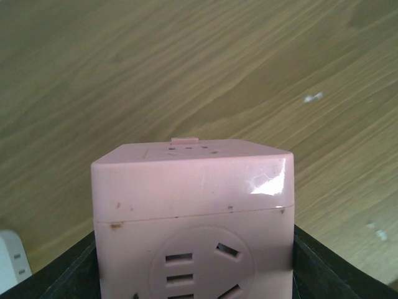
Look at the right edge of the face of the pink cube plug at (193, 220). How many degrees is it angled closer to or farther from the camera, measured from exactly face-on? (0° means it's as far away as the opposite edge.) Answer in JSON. {"direction": "farther", "degrees": 6}
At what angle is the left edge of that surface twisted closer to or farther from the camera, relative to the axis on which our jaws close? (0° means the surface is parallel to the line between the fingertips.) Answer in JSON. {"direction": "closer", "degrees": 7}
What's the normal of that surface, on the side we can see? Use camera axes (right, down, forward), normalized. [0.12, 0.05, -0.99]
